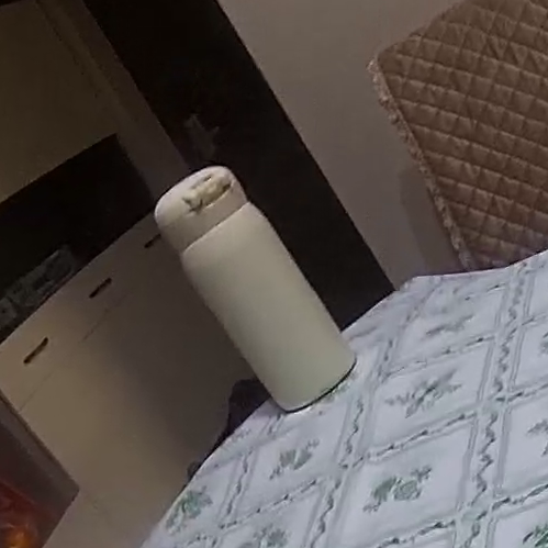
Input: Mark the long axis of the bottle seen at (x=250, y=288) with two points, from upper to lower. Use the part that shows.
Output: (x=180, y=181) and (x=324, y=394)
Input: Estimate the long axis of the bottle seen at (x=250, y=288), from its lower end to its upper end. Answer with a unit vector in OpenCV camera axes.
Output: (-0.56, -0.81, -0.17)
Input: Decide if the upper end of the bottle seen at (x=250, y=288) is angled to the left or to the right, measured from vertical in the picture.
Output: Left.
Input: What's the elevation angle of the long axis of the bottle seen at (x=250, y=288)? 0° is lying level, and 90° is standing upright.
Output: 89 degrees.
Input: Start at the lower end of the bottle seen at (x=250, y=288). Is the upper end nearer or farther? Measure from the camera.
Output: Nearer.
